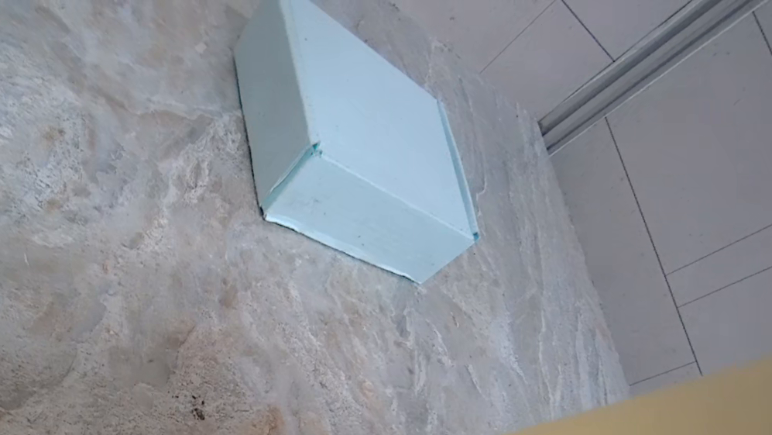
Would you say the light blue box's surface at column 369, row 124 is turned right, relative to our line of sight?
yep
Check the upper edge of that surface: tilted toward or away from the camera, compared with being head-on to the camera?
away from the camera
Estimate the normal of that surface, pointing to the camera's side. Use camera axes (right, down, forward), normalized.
x=0.76, y=-0.52, z=-0.40
